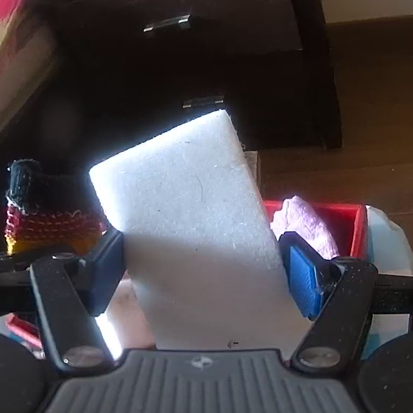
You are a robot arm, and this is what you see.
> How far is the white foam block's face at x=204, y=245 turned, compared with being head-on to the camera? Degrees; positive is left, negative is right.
10
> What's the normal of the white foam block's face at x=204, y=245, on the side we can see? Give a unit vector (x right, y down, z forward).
(-0.17, 0.03, -0.99)
